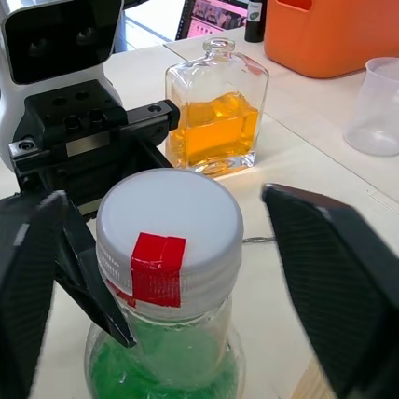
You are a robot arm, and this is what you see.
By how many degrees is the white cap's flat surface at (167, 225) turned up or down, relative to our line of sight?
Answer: Up by 39 degrees
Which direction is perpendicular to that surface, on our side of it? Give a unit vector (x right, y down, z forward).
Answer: x=0.04, y=-0.69, z=-0.73
